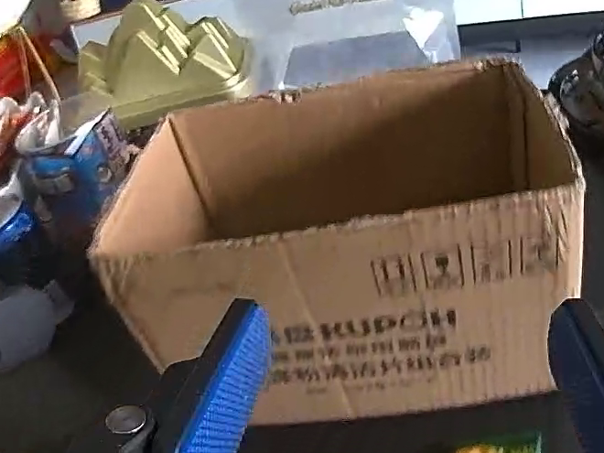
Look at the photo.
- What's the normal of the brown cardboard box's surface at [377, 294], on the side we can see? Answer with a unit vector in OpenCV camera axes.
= [-0.10, 0.64, -0.76]
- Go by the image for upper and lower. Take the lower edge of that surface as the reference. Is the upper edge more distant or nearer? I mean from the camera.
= nearer
